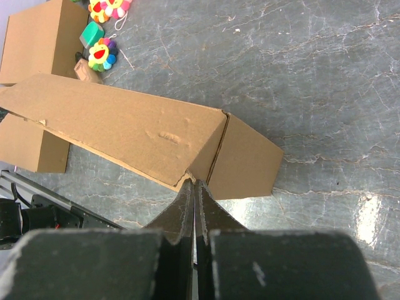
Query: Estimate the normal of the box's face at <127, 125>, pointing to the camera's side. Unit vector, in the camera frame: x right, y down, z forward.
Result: [-0.25, -0.62, -0.74]
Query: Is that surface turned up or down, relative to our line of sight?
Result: Up.
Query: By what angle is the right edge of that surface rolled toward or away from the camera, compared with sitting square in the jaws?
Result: Toward by 15°.
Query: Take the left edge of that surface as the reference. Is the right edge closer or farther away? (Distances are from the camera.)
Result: Closer.
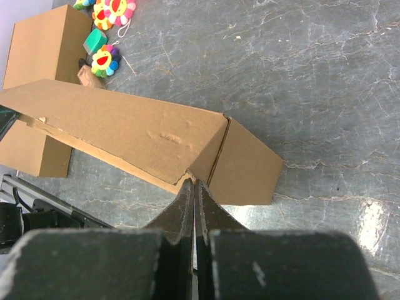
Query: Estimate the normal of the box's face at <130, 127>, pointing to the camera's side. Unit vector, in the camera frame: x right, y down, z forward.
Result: [-0.19, -0.72, -0.67]
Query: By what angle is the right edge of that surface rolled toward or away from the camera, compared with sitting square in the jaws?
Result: Toward by 11°.
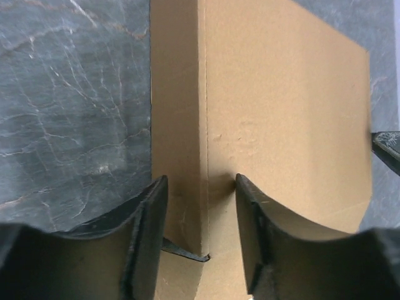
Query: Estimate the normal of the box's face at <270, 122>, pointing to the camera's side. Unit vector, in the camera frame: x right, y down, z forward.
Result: [0.61, 0.00, -0.79]
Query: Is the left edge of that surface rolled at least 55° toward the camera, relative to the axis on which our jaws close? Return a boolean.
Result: False
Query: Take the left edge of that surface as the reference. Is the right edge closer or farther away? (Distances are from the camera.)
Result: Farther away.
